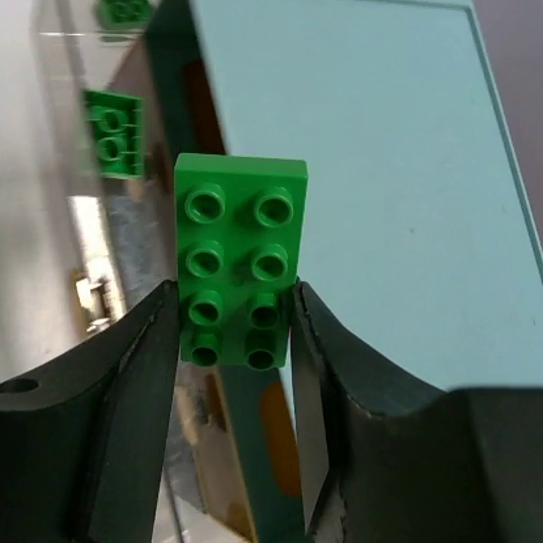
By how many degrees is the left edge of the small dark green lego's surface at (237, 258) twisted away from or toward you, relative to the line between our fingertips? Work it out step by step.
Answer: Normal (right, down, forward): (0.03, 0.55, -0.83)
Line between the fingertips: (1.00, 0.01, 0.03)
Result: 1° toward me.
